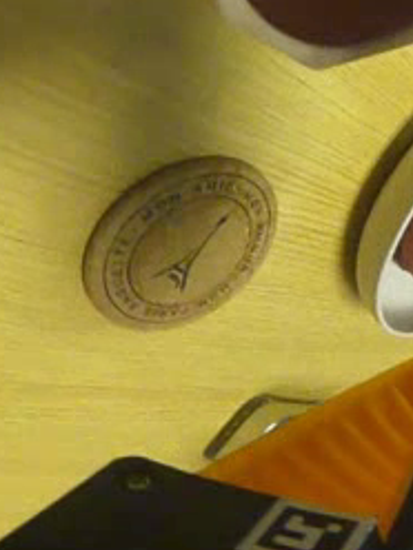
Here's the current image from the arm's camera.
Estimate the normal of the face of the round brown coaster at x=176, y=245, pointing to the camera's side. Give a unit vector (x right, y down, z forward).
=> (0.57, 0.54, -0.61)
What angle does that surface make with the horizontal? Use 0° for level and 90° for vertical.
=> 1°
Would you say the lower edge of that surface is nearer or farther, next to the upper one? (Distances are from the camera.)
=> Farther
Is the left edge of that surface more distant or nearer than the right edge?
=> Nearer
